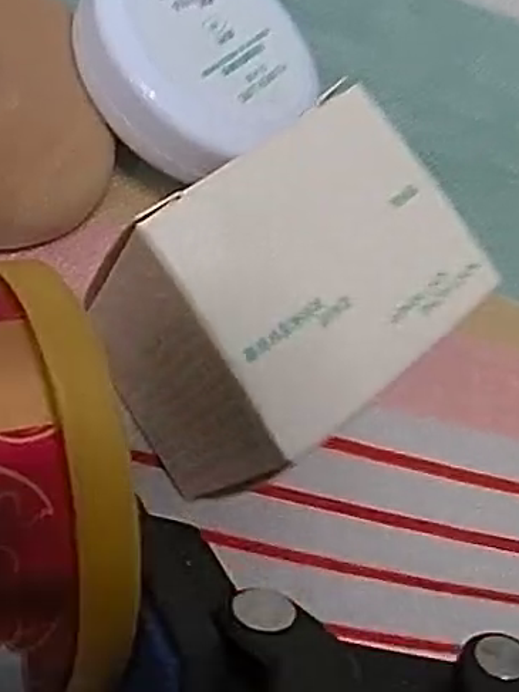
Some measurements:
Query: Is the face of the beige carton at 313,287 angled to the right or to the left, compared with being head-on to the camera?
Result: right
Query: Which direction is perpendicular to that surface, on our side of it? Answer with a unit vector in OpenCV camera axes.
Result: (0.36, -0.26, -0.90)
